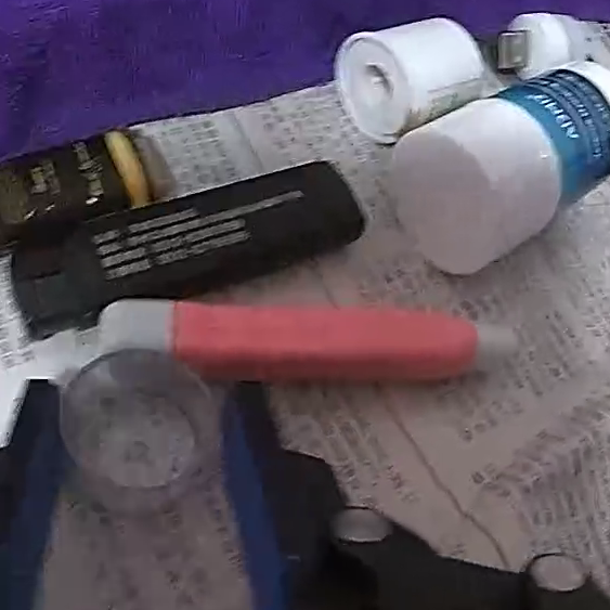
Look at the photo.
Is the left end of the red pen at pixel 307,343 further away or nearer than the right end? Nearer
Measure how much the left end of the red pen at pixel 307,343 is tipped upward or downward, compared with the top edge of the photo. Up by 2°
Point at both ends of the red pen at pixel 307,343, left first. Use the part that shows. 99,331 and 515,349
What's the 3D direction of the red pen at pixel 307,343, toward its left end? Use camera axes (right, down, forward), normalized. x=-0.96, y=-0.06, z=-0.28
